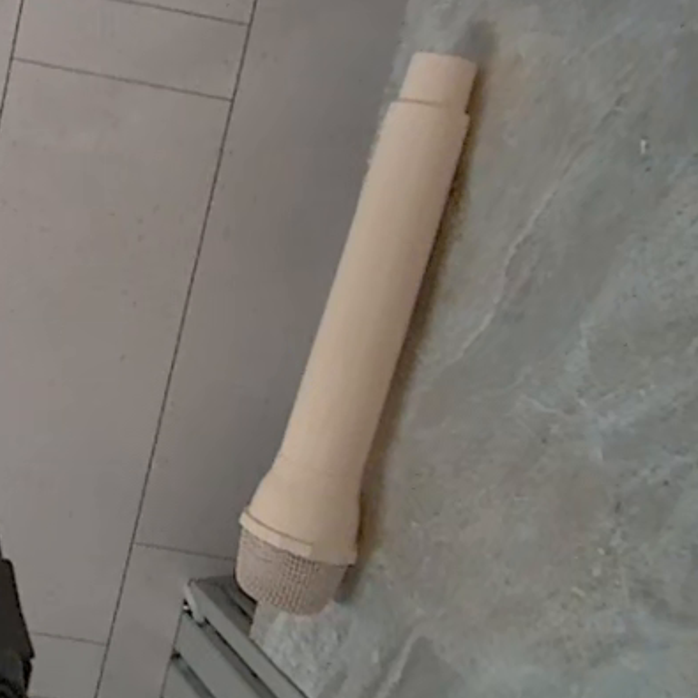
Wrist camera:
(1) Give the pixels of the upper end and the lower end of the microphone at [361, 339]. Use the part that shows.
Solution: [451, 51] and [276, 614]
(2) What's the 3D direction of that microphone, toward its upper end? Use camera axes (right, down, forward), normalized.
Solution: [0.29, -0.95, -0.11]
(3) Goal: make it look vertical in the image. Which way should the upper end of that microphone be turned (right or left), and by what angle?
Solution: Turn it 17° left.
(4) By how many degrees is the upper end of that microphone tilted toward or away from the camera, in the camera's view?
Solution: 6° toward the camera.
